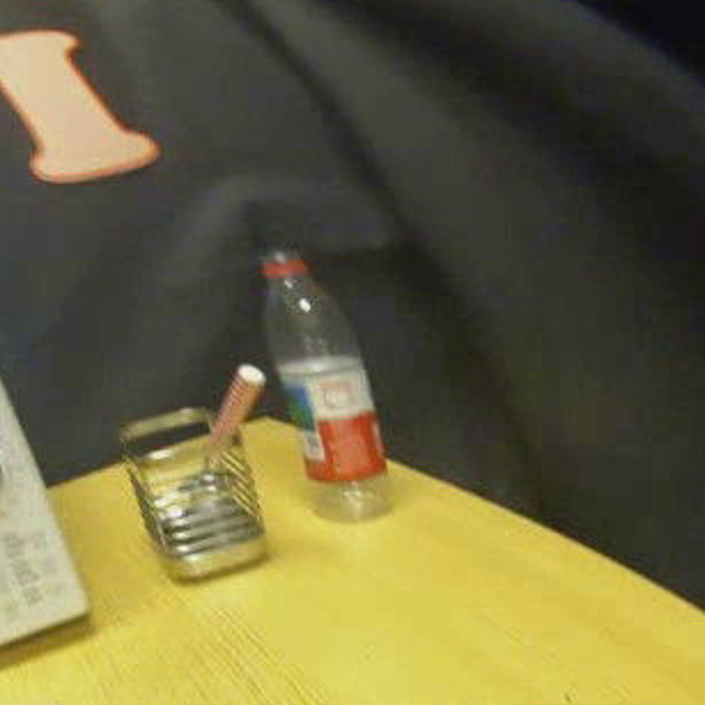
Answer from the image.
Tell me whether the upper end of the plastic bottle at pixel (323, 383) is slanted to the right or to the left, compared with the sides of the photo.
left

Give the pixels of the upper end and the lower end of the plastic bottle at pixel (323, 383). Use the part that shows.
(275, 250) and (358, 520)

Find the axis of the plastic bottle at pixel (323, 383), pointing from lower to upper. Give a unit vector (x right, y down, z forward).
x=-0.20, y=-0.98, z=0.01

